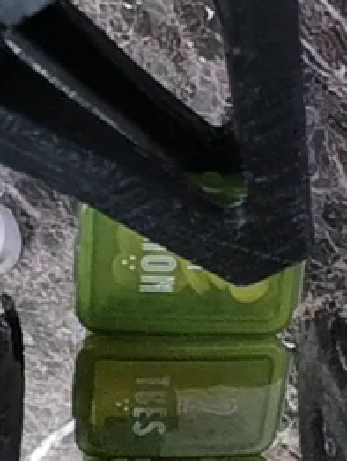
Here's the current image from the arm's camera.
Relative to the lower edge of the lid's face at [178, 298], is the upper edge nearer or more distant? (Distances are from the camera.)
Nearer.

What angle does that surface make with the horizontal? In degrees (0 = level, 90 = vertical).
21°.

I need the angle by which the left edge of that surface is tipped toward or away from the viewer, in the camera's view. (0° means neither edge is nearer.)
6° toward.

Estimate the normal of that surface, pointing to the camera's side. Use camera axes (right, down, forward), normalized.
[0.08, 0.32, -0.94]

